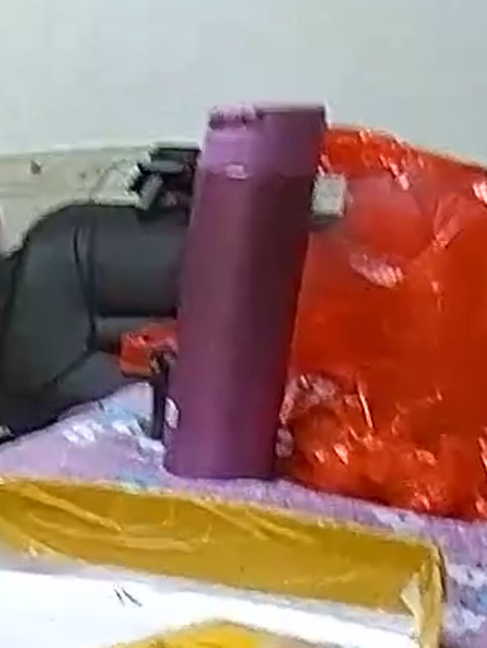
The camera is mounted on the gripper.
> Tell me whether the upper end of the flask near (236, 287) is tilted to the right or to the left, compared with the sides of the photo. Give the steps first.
Ends: upper (266, 98); lower (211, 480)
Result: right
